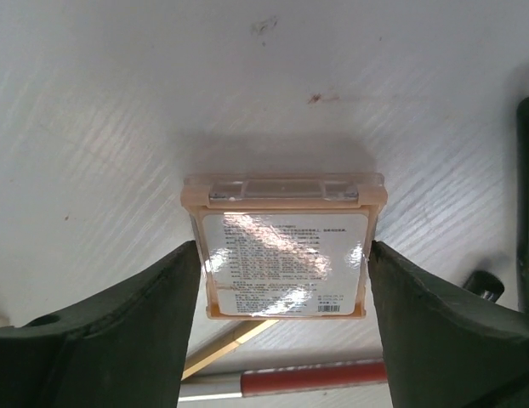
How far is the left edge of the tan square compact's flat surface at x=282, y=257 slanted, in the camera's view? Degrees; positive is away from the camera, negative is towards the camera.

1

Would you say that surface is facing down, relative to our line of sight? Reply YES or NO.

YES

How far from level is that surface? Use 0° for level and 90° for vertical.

1°

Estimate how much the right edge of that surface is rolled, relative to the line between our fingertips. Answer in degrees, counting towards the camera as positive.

0

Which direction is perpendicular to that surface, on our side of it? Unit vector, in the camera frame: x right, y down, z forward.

(-0.05, 0.59, -0.80)

